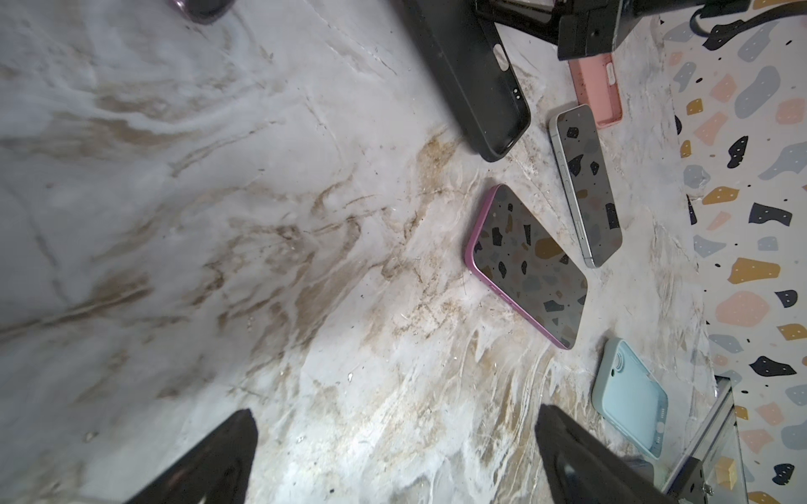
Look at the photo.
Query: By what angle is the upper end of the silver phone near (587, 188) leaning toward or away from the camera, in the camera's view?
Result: Toward by 7°
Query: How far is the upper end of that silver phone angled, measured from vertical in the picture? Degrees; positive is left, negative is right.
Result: 14
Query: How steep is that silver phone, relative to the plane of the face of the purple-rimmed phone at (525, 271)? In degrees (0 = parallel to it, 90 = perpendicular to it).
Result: 1°
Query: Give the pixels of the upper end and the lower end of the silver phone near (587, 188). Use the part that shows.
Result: (568, 109) and (606, 265)
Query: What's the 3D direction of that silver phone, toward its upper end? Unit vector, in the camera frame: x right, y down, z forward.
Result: x=-0.35, y=-0.93, z=-0.12
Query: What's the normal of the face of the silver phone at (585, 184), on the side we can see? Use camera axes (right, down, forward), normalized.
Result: x=0.49, y=-0.07, z=-0.87
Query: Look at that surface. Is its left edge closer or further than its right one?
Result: Closer
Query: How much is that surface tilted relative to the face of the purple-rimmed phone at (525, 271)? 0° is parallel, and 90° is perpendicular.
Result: 3°
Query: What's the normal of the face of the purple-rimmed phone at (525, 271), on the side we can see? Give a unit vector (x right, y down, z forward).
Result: x=0.53, y=-0.08, z=-0.84
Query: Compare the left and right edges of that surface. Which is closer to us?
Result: Left
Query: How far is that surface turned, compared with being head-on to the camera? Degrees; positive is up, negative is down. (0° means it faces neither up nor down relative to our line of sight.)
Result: 3
